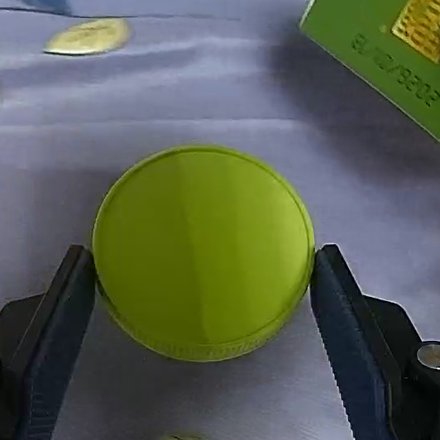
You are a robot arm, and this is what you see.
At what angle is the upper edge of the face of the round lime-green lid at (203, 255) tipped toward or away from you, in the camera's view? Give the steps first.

Normal (right, down, forward): [0.14, -0.32, -0.94]
Result: Away by 15 degrees.

